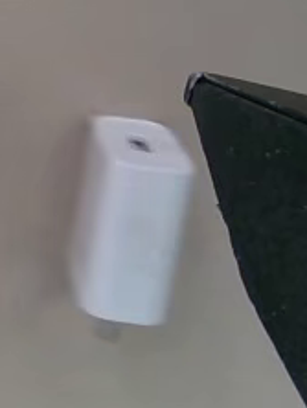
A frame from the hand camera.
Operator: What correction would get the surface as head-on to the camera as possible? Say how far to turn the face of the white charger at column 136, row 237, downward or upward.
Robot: turn it up by 29 degrees
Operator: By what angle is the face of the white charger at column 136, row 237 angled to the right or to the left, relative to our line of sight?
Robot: right by 12 degrees
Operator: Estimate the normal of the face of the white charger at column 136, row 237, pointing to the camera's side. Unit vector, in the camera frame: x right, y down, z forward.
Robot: (0.21, 0.44, -0.87)
